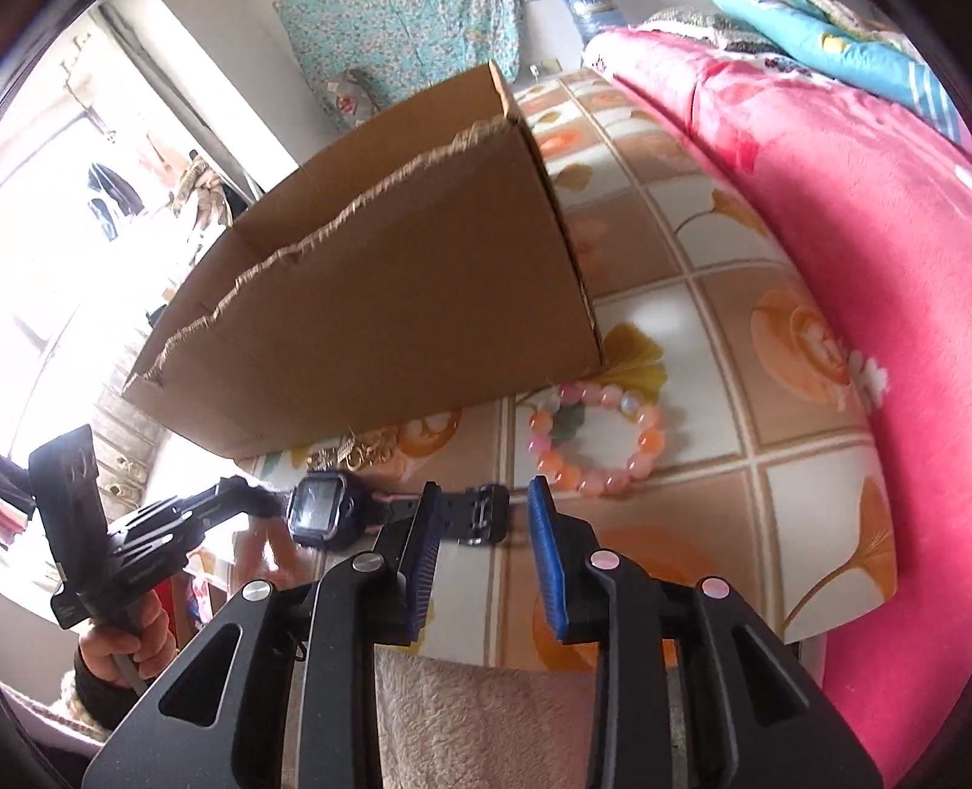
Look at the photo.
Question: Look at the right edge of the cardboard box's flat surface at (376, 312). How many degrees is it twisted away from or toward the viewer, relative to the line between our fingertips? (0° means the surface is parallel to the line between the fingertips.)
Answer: away from the viewer by 1°

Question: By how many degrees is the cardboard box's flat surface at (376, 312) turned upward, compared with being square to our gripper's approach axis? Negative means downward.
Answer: -43

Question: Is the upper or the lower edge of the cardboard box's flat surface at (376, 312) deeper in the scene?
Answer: the lower edge

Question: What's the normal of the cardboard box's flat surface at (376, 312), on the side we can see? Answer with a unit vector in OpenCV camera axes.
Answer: (0.02, 0.84, -0.54)

